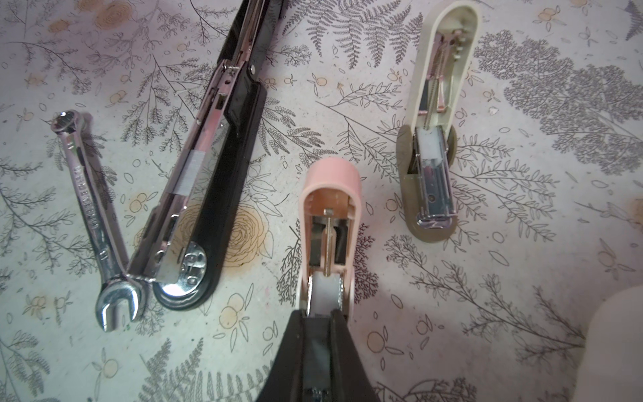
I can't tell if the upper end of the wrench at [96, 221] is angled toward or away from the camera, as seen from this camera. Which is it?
away from the camera
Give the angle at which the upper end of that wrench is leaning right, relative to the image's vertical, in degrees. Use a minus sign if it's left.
-18
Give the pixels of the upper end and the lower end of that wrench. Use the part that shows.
[61, 110] and [129, 323]
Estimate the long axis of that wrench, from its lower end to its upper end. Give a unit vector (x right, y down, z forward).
[-0.57, -0.77, 0.27]
